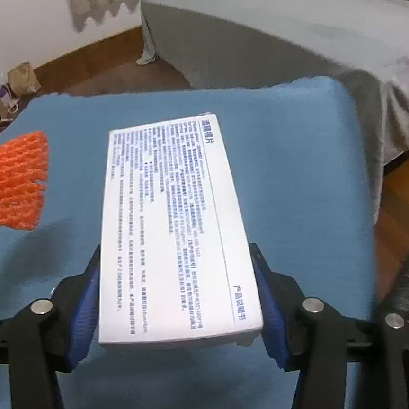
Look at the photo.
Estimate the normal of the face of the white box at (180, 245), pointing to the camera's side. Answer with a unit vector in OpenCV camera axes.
x=-0.01, y=-0.53, z=-0.85
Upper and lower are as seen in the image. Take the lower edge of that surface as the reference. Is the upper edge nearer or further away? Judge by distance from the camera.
further away
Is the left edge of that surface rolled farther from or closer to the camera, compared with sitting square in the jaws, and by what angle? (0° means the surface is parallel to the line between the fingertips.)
farther by 5°
